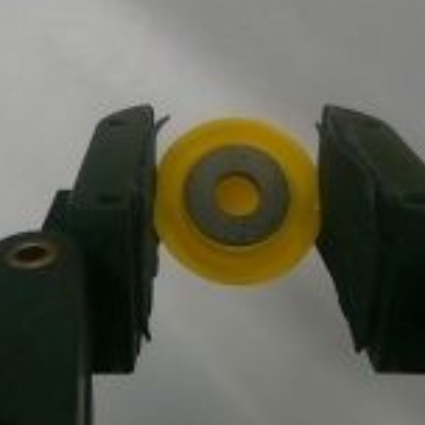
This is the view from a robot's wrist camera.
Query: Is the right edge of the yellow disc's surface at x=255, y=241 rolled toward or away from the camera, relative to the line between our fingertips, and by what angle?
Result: Toward by 2°.
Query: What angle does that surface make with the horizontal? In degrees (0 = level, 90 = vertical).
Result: 34°.
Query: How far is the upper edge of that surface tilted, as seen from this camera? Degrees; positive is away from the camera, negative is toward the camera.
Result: -6
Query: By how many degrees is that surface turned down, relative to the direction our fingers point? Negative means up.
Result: -20
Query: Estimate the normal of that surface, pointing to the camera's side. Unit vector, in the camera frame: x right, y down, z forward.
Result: (0.01, 0.07, -1.00)
